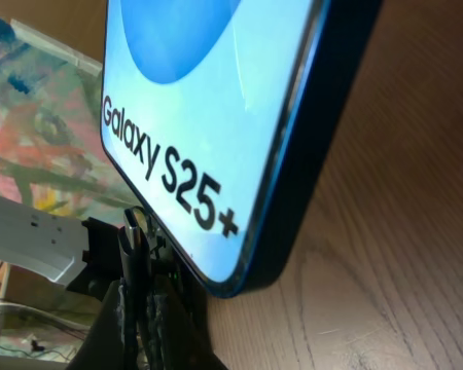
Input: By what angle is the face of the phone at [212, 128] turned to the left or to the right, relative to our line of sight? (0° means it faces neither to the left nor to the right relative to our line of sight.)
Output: Left by 56°.
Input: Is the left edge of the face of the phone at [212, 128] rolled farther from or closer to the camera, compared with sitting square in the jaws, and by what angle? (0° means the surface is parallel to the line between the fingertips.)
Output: Farther by 70°.
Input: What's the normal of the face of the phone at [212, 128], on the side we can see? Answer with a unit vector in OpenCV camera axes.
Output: (-0.80, 0.04, -0.60)
